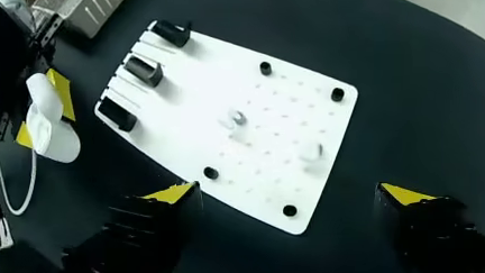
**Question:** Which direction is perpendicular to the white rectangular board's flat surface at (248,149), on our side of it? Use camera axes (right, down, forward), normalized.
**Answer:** x=-0.20, y=-0.26, z=-0.94

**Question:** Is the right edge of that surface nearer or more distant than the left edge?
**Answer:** Nearer

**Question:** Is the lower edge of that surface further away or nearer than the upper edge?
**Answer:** Nearer

